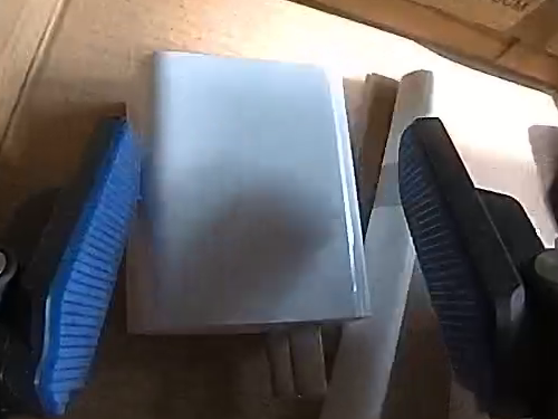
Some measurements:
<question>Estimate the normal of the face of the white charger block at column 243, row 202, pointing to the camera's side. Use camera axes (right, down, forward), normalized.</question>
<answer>(0.31, -0.23, -0.92)</answer>
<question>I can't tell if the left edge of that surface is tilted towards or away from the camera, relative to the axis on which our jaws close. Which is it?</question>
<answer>Towards the camera</answer>
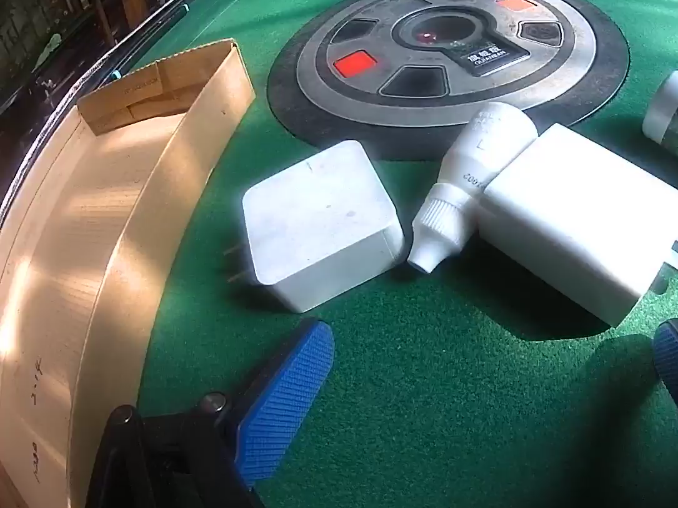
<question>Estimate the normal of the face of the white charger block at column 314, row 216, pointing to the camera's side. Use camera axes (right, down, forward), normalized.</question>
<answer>(-0.32, -0.48, -0.82)</answer>
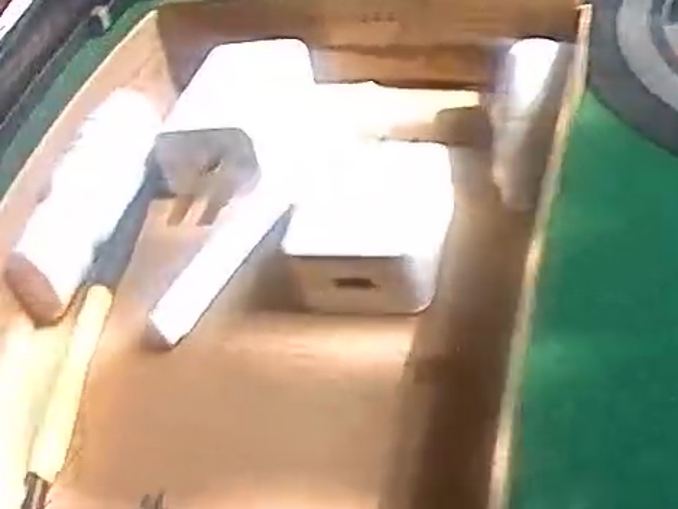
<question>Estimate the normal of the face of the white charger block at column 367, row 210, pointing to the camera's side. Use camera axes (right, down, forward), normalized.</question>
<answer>(-0.25, -0.71, -0.66)</answer>
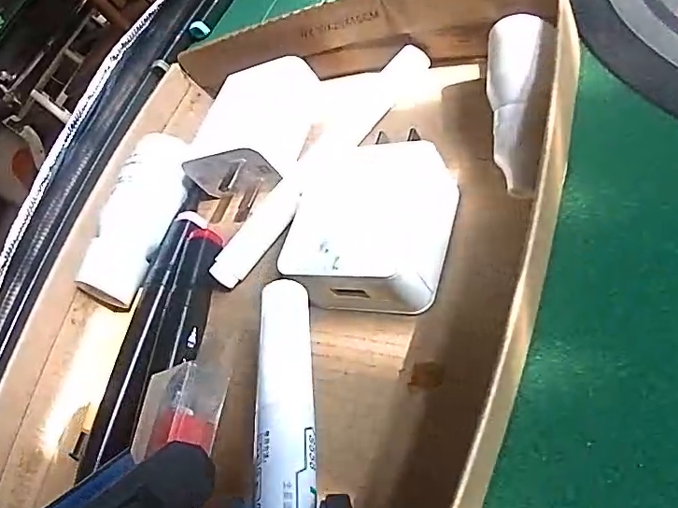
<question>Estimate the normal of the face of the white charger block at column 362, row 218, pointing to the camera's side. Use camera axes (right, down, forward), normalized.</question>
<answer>(-0.48, -0.51, -0.71)</answer>
